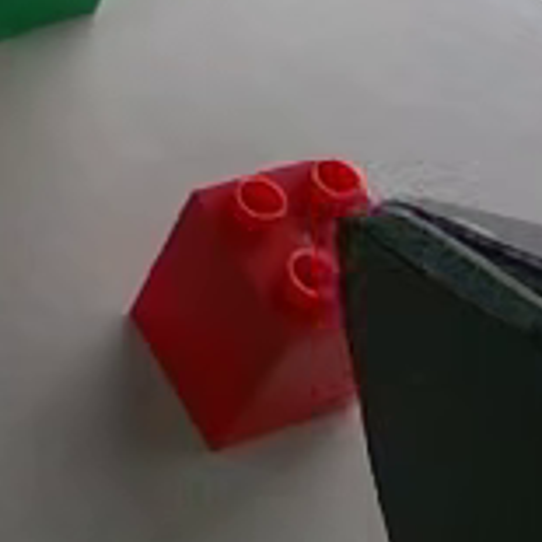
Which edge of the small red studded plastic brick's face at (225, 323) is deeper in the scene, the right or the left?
The left edge.
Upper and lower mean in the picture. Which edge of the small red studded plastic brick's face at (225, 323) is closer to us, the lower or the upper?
The upper edge.
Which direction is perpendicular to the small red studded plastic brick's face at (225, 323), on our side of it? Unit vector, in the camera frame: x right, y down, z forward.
[-0.74, 0.20, -0.64]
